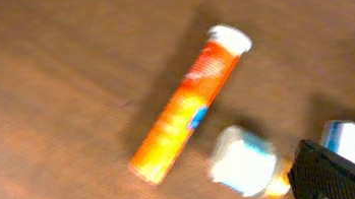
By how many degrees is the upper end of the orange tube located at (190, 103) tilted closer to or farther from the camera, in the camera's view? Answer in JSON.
{"direction": "farther", "degrees": 10}

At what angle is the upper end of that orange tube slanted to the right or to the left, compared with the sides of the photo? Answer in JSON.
{"direction": "right", "degrees": 32}

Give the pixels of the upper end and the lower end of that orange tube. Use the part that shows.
(236, 29) and (143, 179)

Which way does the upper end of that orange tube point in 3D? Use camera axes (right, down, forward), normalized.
x=0.53, y=-0.83, z=0.14

